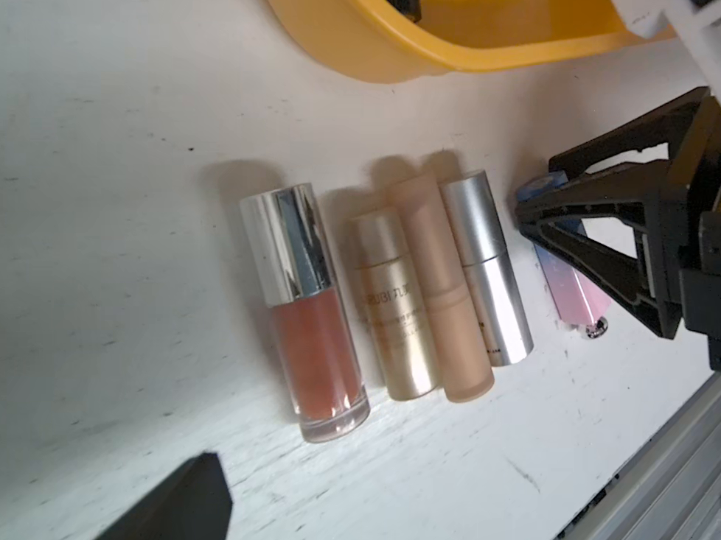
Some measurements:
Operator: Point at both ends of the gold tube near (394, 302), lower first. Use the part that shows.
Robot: (414, 399) and (375, 210)
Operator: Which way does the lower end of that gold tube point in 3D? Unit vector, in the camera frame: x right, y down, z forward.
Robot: [0.23, 0.97, 0.09]
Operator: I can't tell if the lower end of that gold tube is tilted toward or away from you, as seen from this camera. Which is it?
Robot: away
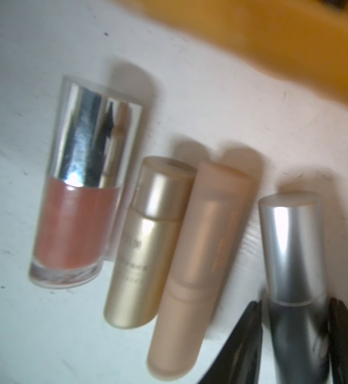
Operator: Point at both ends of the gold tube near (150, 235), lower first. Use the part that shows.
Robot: (124, 328) and (172, 159)
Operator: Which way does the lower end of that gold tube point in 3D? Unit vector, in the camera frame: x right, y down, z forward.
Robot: [-0.25, 0.90, 0.36]
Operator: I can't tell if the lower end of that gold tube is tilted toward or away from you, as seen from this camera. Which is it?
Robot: away
